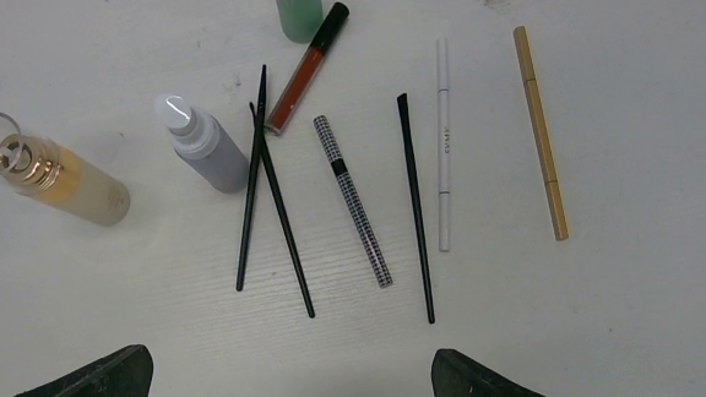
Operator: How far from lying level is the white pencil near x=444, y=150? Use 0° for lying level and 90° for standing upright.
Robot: 1 degree.
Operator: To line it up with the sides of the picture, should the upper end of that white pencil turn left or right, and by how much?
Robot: Turn it right by 1 degree.
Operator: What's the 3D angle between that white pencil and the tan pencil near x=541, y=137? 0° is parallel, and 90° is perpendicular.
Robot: 10 degrees.
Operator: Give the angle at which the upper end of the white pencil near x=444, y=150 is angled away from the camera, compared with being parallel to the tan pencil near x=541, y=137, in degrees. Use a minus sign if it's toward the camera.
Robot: 2
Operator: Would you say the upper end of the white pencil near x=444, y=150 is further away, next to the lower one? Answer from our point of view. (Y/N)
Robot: Y
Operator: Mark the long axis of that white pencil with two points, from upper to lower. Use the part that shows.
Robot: x=443, y=38 and x=445, y=251
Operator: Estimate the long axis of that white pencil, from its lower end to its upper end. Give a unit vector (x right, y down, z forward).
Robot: x=0.00, y=-0.96, z=0.28
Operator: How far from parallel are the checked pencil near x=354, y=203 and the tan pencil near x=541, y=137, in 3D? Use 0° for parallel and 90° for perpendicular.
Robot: 12 degrees.
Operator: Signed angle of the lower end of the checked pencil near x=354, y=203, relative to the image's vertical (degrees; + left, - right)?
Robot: -22
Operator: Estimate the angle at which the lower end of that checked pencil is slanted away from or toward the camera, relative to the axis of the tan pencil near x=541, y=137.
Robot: Away by 1 degree.
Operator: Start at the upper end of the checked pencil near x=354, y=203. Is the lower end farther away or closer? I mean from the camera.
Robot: Closer.
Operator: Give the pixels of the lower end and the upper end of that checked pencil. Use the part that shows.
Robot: x=387, y=286 and x=318, y=116
